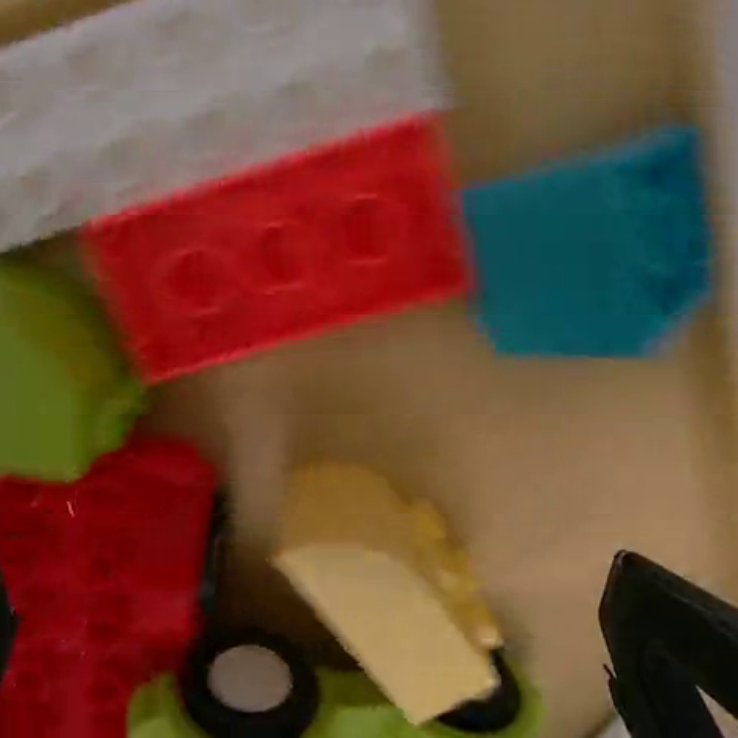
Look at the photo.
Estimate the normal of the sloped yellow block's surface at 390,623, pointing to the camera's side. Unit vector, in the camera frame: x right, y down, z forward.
(0.14, 0.26, -0.96)
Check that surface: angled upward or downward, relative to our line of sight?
down
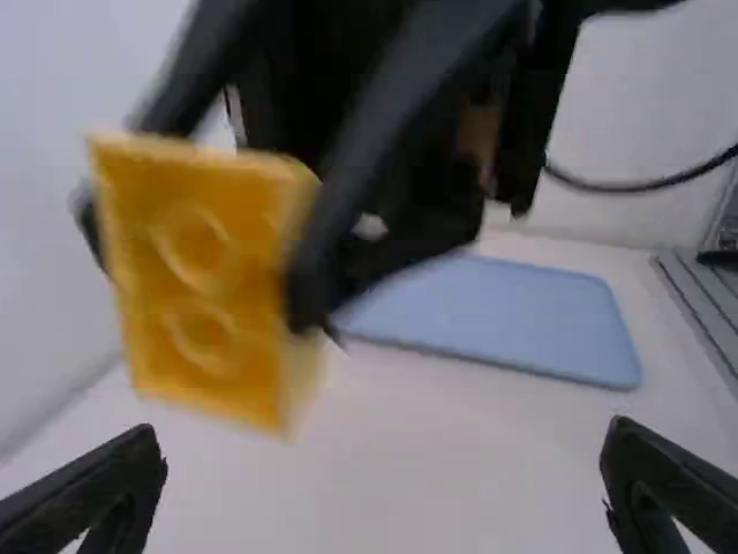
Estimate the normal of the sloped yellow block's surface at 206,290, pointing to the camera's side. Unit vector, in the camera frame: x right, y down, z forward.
(-0.26, 0.37, -0.89)
